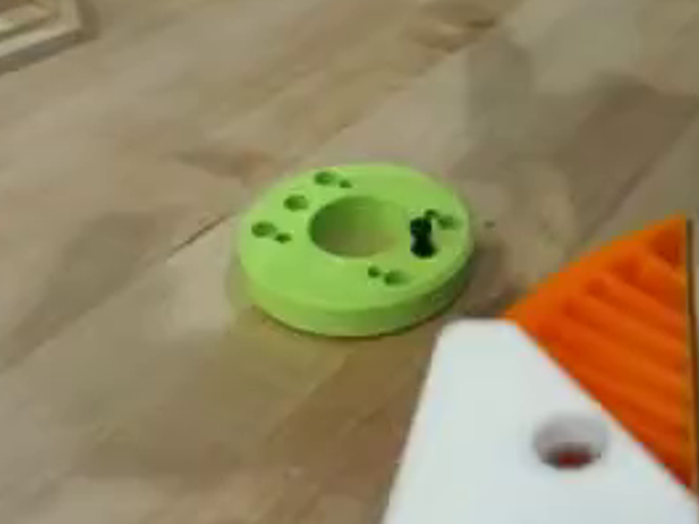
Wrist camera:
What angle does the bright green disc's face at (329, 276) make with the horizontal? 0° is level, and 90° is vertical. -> 1°
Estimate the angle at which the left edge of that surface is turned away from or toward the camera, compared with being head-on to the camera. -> Away by 6°
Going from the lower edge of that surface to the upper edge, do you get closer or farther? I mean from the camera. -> Farther
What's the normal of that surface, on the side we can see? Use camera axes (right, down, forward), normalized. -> [-0.06, -0.73, -0.68]
